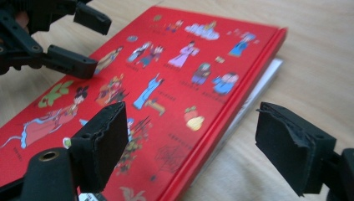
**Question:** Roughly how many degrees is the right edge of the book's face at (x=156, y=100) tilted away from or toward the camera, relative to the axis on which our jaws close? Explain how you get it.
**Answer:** Normal (right, down, forward): (-0.21, -0.58, -0.78)
Line between the fingertips: (1.00, 0.01, 0.01)
Result: toward by 13 degrees

